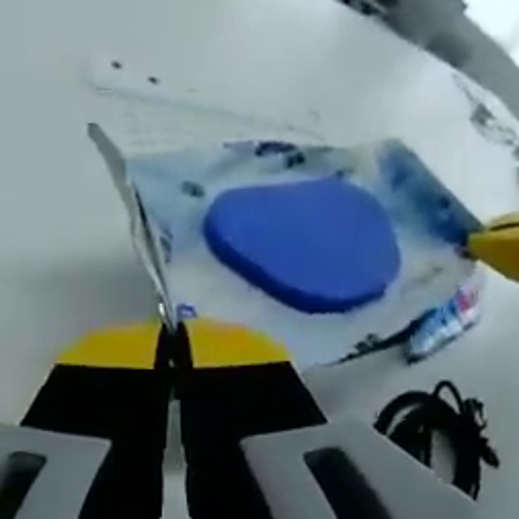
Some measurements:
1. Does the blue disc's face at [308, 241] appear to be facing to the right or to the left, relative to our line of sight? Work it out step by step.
Normal (right, down, forward): x=0.47, y=-0.59, z=-0.66
Result: Right
